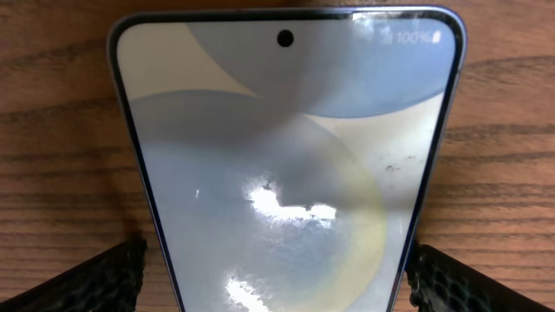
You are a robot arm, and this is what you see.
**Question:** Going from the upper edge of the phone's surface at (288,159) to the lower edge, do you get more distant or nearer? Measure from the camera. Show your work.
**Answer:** Normal (right, down, forward): x=0.00, y=0.44, z=-0.90
Result: More distant

